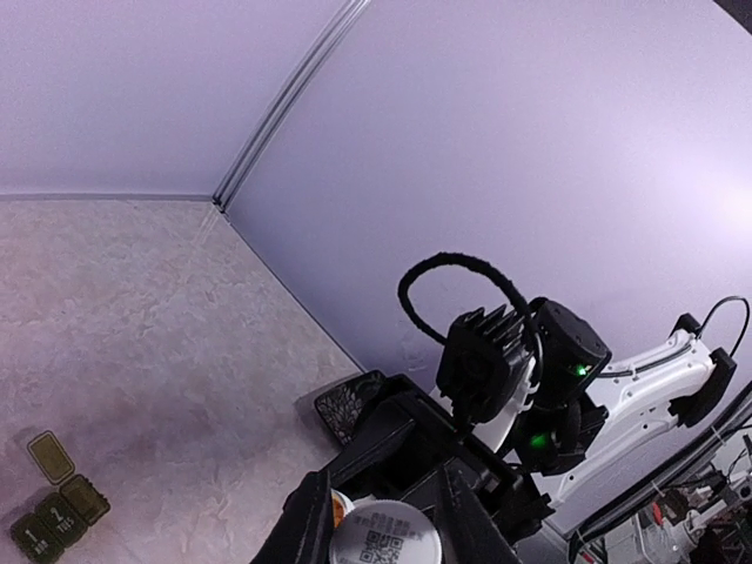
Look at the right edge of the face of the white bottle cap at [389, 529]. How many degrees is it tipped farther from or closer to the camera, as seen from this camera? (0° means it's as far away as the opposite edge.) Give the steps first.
Normal (right, down, forward): x=0.02, y=-0.75, z=-0.66
Result: 3° farther from the camera
